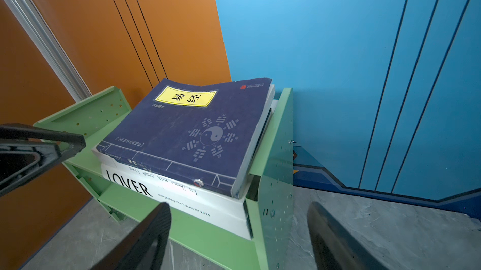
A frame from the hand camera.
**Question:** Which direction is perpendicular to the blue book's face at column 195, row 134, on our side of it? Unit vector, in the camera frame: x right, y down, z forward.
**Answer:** (-0.28, -0.58, -0.76)

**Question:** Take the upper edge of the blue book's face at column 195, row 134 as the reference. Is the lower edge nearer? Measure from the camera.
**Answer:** Yes.

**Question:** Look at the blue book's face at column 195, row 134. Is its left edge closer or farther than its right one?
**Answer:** Farther.

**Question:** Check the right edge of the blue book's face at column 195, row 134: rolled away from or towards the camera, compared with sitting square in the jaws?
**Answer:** Towards the camera.

